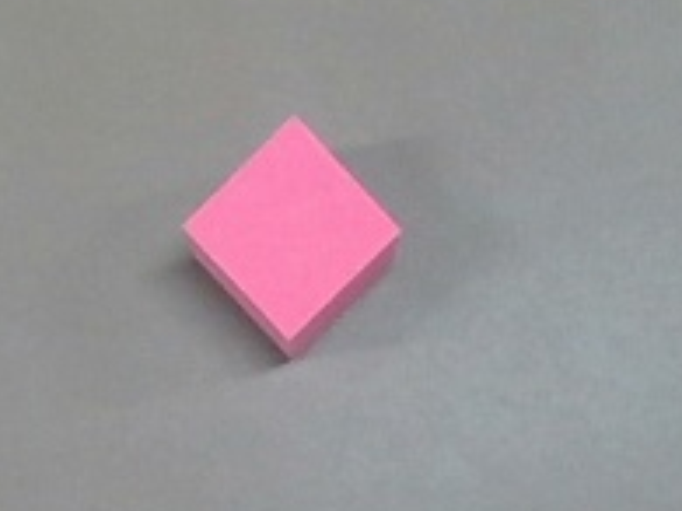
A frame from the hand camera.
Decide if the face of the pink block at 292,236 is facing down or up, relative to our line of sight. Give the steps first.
Normal (right, down, forward): x=0.03, y=-0.16, z=-0.99
Result: up

